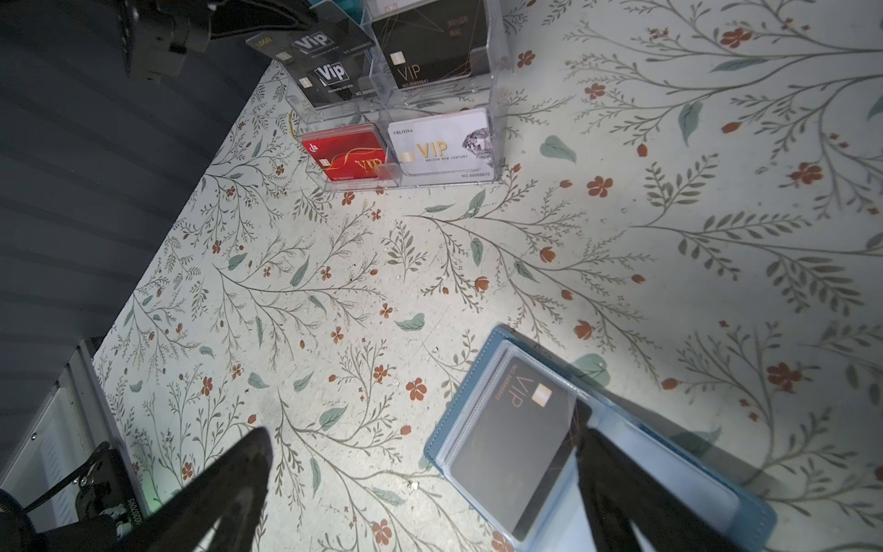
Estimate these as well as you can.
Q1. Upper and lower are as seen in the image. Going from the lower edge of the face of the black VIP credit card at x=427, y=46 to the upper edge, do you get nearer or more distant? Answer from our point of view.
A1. Nearer

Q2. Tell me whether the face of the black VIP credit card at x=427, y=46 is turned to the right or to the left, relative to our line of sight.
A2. Left

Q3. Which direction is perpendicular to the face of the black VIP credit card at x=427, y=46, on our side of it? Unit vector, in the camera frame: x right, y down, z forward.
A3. x=-0.28, y=0.86, z=-0.44

